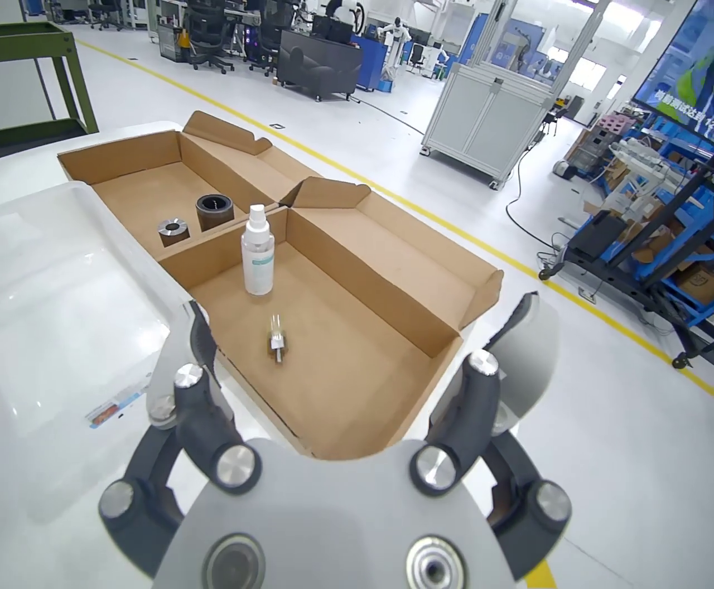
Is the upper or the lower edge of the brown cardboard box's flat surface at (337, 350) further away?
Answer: upper
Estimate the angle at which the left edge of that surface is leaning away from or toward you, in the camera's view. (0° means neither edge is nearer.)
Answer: toward by 11°
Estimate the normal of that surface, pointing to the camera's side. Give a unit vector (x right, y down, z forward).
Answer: [0.22, -0.61, -0.76]
